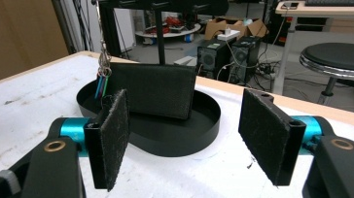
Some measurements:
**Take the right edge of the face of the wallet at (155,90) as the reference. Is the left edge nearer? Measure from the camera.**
no

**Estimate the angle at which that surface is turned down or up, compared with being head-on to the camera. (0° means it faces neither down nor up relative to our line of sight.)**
11° up

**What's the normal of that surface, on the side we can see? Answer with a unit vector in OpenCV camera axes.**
(-0.27, -0.14, -0.95)

